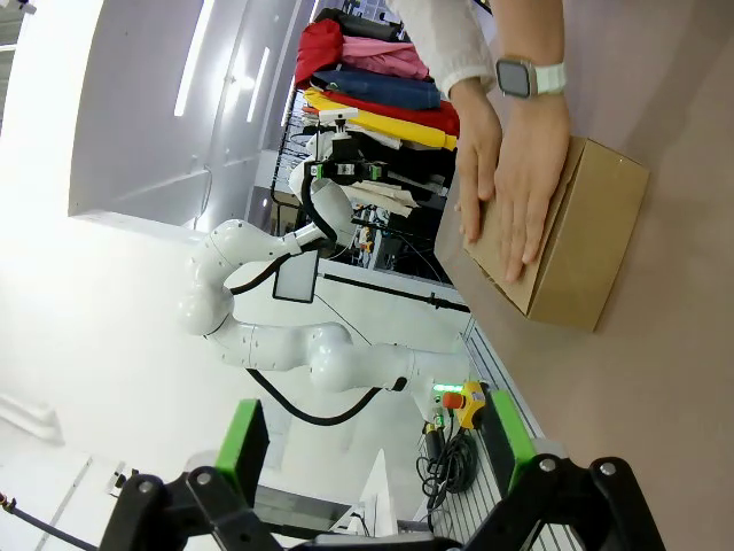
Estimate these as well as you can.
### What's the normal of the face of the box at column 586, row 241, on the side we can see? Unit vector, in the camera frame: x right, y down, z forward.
[0.04, 0.33, -0.94]

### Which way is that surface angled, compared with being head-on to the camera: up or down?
Down.

